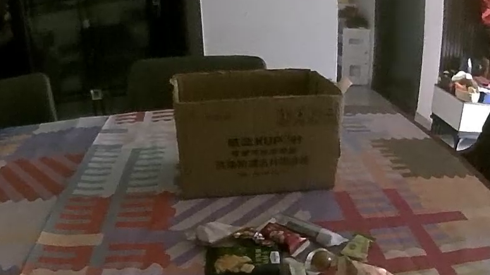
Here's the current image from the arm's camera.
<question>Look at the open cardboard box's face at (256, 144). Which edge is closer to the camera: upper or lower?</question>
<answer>upper</answer>
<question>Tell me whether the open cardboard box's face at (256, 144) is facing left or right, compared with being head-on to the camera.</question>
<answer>right</answer>
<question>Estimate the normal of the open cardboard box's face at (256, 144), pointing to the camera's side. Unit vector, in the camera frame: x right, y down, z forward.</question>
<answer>(0.14, 0.41, -0.90)</answer>
